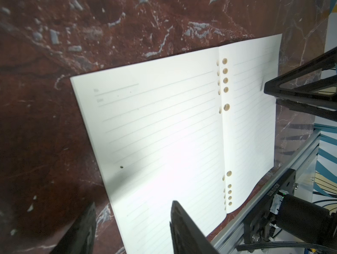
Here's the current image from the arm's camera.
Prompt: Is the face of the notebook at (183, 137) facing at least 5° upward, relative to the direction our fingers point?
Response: Yes.

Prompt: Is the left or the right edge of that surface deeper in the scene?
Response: The right edge.

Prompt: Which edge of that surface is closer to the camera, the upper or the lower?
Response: The upper edge.

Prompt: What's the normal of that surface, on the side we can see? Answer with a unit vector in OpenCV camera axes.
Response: x=0.67, y=0.15, z=-0.73

